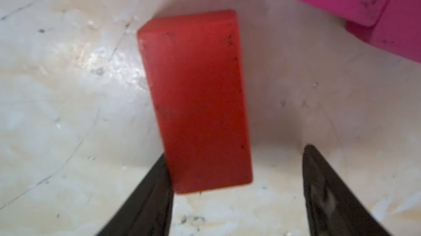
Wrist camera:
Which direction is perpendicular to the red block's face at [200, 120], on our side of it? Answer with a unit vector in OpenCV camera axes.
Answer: [-0.02, 0.59, -0.81]
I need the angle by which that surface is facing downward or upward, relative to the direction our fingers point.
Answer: up by 9 deg
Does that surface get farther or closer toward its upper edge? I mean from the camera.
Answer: closer
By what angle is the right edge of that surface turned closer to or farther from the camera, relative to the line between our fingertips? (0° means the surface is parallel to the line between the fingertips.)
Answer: farther by 5 deg
